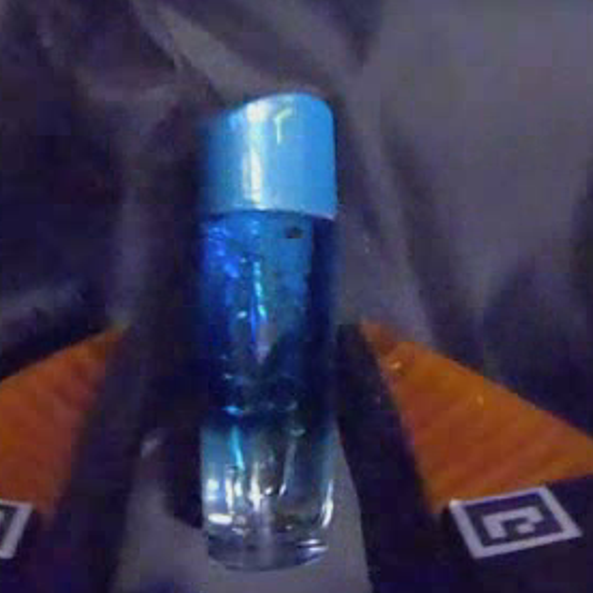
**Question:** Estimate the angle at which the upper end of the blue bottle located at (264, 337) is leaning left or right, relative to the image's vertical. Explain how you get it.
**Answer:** Ends: upper (262, 93); lower (266, 570)
Result: 1° left

